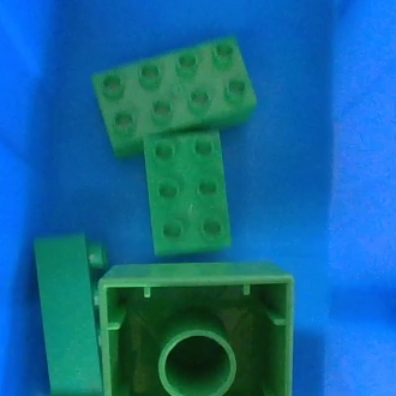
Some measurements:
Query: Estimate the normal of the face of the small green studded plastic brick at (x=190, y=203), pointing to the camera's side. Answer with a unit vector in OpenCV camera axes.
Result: x=0.03, y=-0.22, z=-0.98
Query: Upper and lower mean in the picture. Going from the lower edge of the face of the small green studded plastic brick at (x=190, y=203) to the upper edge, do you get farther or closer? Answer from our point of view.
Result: farther
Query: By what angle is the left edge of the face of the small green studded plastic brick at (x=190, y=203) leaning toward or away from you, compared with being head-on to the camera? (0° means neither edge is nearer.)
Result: 1 degree toward me
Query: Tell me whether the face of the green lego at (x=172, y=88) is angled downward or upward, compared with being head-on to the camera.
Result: upward
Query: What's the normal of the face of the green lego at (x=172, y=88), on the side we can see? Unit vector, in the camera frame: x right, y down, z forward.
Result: x=0.08, y=-0.19, z=-0.98
